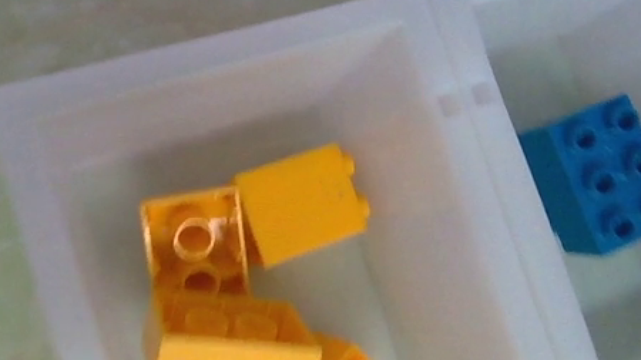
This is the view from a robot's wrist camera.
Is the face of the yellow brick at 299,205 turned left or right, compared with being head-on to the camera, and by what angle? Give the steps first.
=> Normal (right, down, forward): x=0.35, y=-0.15, z=-0.93
Result: 18° right.
